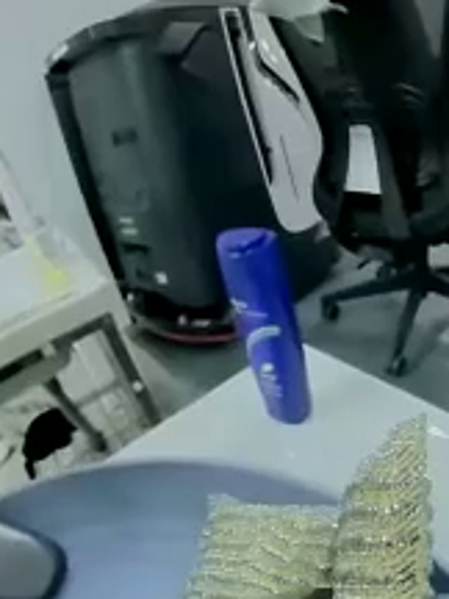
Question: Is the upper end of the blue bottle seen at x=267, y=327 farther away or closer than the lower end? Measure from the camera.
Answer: Closer.

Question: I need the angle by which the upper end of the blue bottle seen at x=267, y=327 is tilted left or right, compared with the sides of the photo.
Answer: 16° left.

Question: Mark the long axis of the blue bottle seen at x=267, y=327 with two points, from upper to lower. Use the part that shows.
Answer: x=240, y=227 and x=295, y=423

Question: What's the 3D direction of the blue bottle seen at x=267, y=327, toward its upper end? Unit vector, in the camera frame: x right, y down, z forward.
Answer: x=-0.28, y=-0.87, z=-0.40

